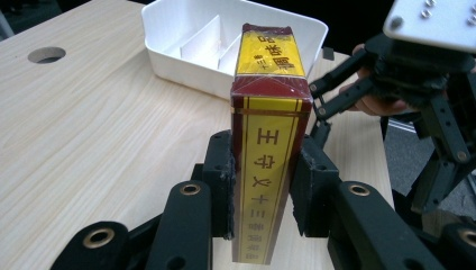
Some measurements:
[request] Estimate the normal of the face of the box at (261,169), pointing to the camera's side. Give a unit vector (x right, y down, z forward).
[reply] (-0.05, 0.58, -0.82)
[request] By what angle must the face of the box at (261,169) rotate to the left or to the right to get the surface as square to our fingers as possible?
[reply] turn it to the right by 3°
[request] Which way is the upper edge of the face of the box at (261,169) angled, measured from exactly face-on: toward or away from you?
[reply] toward me
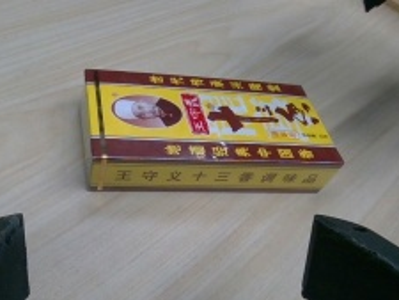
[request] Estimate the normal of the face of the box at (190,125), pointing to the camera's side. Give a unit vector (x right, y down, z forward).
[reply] (0.29, -0.66, -0.69)
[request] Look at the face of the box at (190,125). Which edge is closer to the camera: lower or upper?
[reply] the lower edge
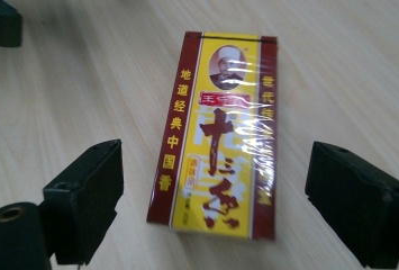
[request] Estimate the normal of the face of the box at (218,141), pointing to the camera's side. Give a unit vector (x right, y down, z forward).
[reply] (-0.03, -0.41, -0.91)
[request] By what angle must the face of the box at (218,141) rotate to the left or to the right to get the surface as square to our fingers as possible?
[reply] turn it to the right by 6°
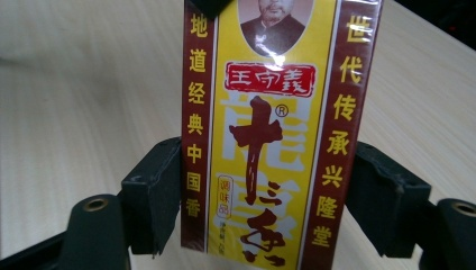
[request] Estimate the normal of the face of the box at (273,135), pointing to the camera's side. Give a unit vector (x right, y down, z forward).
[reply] (-0.23, 0.21, -0.95)
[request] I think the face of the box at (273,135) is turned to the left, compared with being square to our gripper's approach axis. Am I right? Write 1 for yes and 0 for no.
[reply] 1
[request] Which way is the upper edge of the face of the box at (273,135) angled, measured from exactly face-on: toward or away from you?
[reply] toward me
